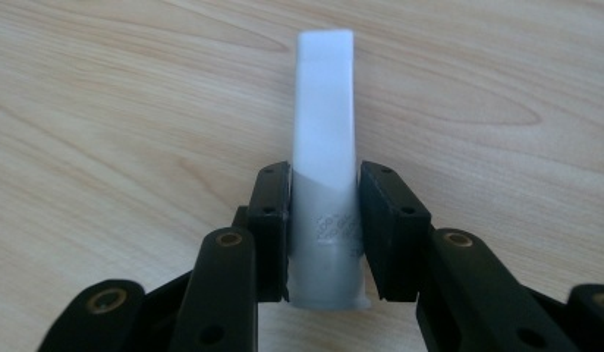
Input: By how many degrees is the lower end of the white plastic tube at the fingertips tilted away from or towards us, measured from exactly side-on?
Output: Towards by 15 degrees
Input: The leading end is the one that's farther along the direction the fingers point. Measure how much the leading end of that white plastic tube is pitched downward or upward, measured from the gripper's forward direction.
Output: Up by 61 degrees
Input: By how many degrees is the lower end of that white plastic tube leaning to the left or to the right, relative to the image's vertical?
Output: 0 degrees
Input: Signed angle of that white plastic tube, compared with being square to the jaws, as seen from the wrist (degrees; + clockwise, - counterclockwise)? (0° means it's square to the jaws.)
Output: 1
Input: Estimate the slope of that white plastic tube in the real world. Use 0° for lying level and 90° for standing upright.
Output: 4 degrees
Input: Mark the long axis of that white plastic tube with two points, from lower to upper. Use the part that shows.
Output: x=326, y=308 and x=324, y=30
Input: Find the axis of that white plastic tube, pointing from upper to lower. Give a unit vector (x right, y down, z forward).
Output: x=-0.01, y=0.98, z=-0.20
